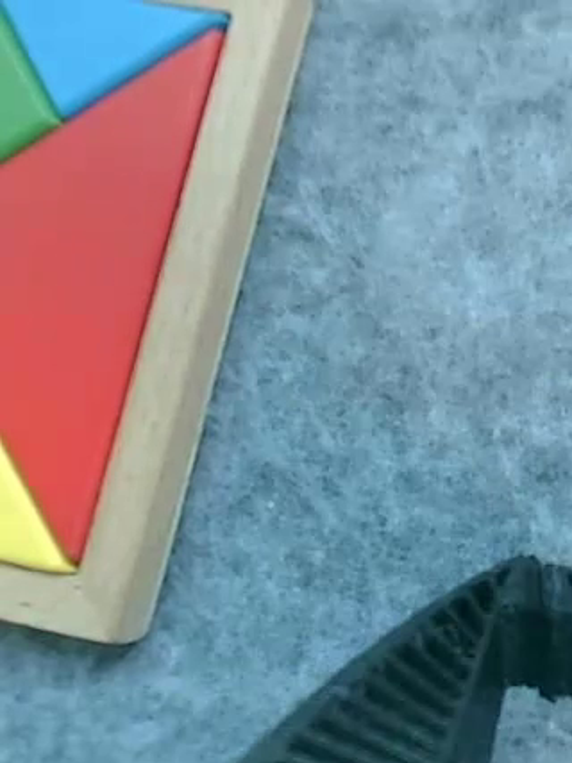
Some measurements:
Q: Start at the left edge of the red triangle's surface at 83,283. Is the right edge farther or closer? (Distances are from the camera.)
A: Closer.
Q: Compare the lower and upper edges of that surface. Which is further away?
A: Upper.
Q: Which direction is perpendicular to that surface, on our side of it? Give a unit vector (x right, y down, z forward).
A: x=-0.36, y=-0.20, z=-0.91
